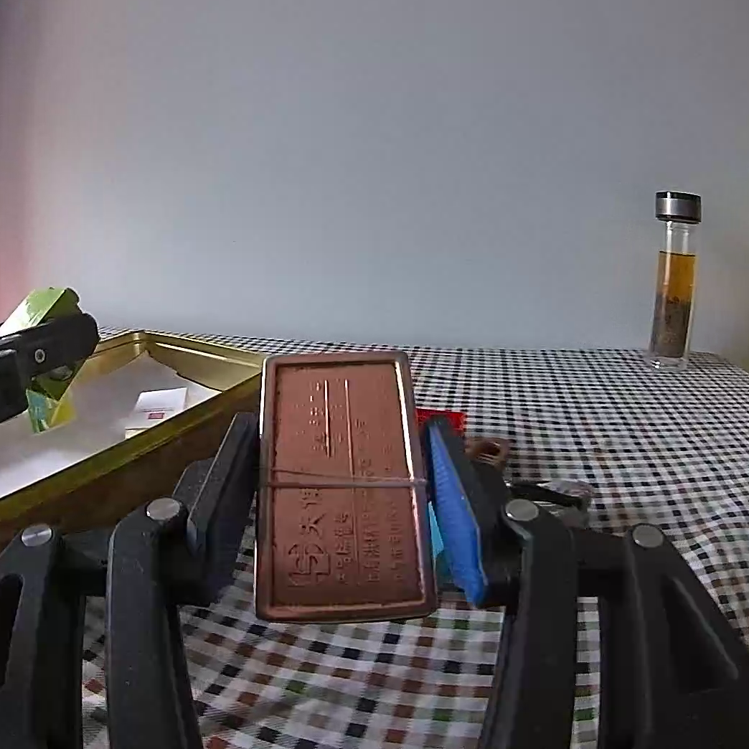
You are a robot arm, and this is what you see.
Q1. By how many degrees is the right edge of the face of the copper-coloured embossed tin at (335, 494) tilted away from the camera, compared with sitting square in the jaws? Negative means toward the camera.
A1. -1

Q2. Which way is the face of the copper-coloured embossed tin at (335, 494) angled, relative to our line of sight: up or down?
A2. Up

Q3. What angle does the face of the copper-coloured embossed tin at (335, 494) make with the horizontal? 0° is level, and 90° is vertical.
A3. 37°

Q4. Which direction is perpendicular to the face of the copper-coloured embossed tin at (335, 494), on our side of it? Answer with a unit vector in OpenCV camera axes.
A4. (0.05, -0.54, -0.84)

